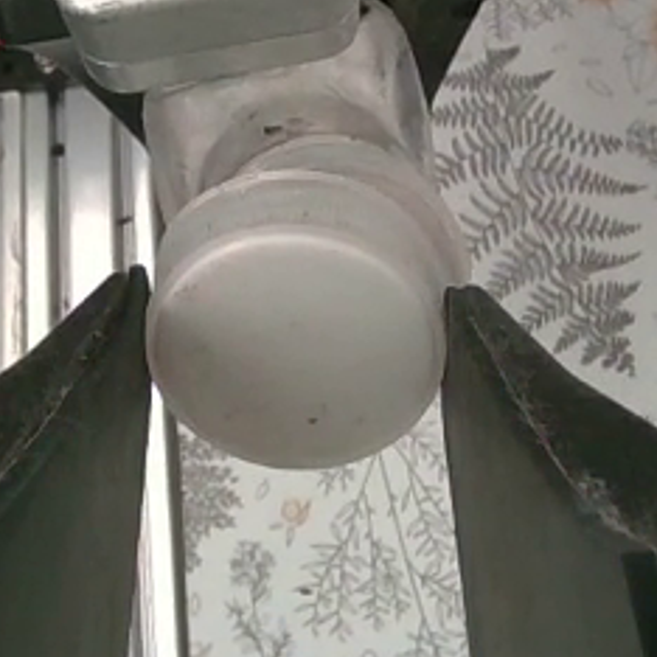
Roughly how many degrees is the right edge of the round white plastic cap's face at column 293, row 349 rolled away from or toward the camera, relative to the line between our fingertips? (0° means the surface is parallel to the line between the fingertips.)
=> 0°
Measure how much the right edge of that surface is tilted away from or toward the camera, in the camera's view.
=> 2° toward
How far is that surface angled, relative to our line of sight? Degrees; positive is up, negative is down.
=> -35
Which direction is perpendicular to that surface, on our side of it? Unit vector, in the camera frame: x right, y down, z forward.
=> (0.00, 0.56, -0.83)
